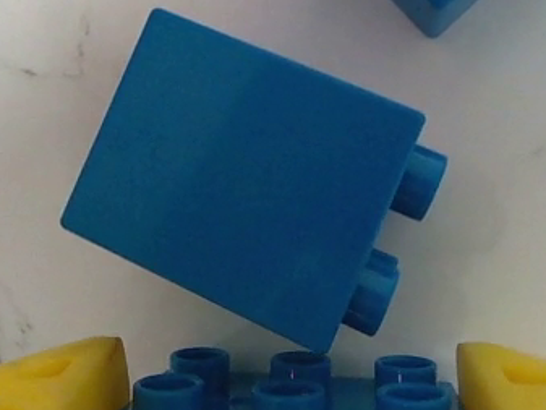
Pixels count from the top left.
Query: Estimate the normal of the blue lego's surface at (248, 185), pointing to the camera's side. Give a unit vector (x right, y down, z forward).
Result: [-0.18, 0.02, -0.98]
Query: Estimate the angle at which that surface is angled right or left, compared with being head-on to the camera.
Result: Left by 12°.
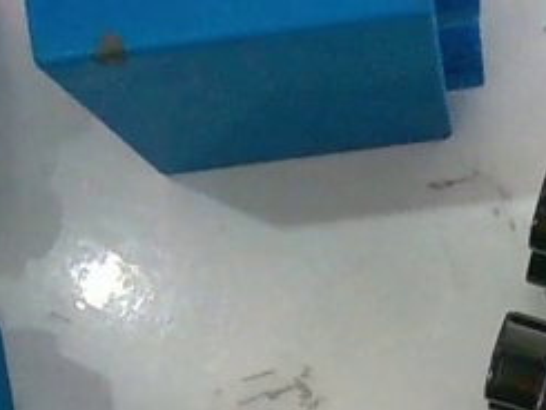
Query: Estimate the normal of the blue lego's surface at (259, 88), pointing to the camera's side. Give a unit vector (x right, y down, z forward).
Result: [0.09, 0.95, -0.31]
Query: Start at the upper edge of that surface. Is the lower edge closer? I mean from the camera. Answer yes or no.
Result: No.
